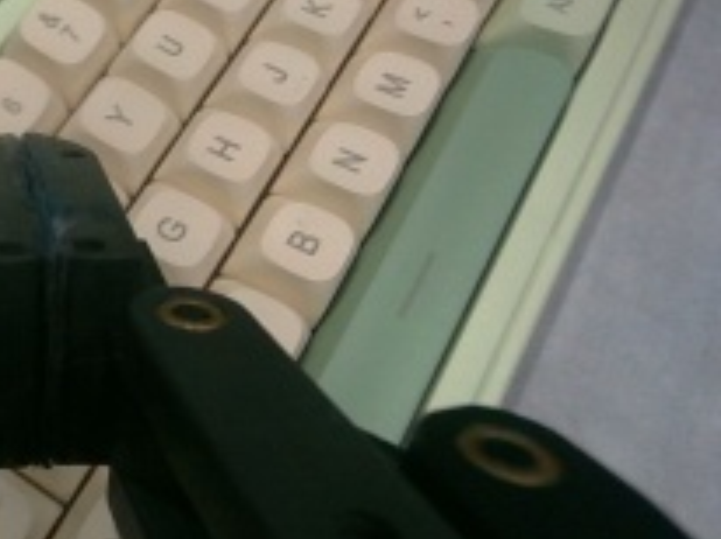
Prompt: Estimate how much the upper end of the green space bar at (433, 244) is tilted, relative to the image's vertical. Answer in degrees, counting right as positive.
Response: 27

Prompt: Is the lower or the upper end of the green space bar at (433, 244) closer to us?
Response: the lower end

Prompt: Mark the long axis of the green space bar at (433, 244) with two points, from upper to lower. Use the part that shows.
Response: (533, 50) and (343, 417)

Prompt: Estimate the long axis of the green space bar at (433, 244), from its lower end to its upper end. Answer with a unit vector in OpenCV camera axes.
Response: x=0.38, y=-0.76, z=0.53

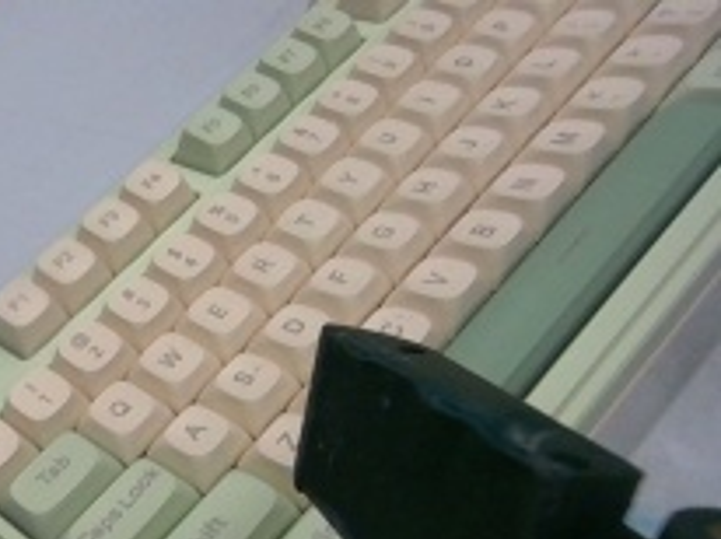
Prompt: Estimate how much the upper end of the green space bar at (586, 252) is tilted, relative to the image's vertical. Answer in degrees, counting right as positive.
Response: 40

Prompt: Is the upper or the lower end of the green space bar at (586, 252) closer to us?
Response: the lower end

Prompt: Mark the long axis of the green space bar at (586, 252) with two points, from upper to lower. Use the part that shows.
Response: (715, 98) and (485, 377)

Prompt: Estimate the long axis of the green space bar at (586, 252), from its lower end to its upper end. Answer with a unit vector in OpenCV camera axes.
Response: x=0.49, y=-0.59, z=0.63

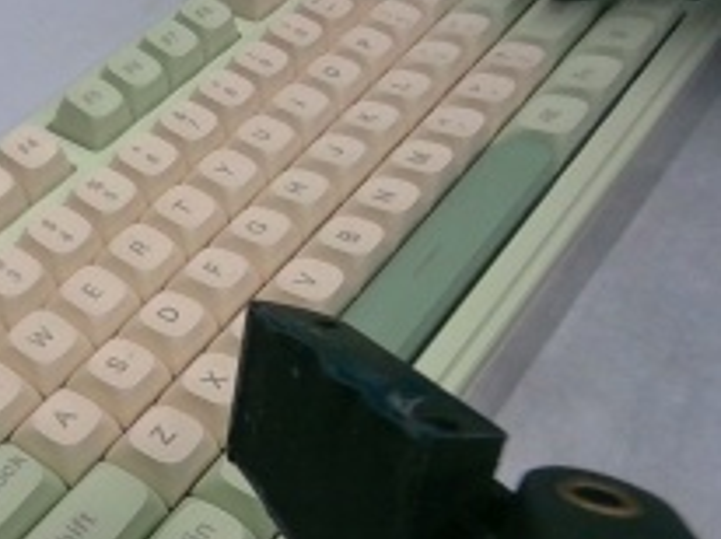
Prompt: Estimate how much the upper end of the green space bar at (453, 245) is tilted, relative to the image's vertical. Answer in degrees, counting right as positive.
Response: 40

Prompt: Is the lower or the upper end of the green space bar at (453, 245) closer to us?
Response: the lower end

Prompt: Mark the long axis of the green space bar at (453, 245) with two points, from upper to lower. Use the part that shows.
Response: (543, 136) and (375, 340)

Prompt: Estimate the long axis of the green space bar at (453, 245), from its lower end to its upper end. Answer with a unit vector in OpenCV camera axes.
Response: x=0.43, y=-0.53, z=0.73

